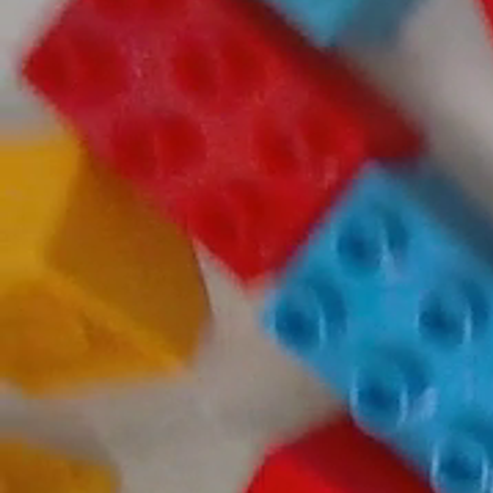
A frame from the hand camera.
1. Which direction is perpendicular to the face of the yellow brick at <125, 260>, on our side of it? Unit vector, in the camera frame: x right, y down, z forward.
[0.76, -0.15, -0.63]
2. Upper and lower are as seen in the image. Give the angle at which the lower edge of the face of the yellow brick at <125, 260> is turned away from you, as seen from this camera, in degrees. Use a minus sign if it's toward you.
-12
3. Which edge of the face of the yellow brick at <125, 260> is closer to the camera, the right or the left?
left
